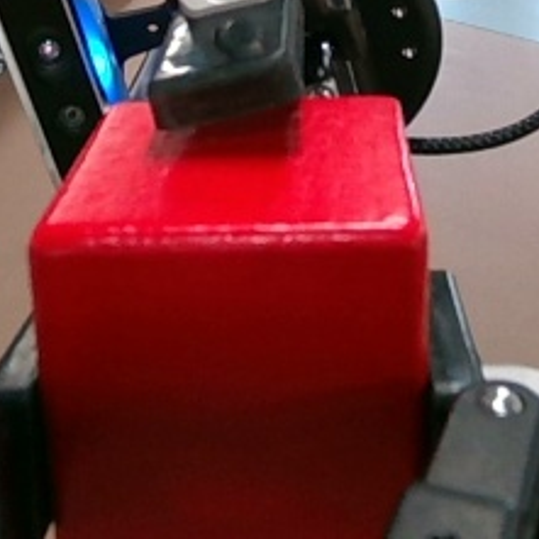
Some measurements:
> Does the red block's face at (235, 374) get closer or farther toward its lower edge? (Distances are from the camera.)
farther
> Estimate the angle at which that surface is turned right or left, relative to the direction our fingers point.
0 deg
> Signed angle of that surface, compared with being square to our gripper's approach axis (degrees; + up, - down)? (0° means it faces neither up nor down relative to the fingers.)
-5
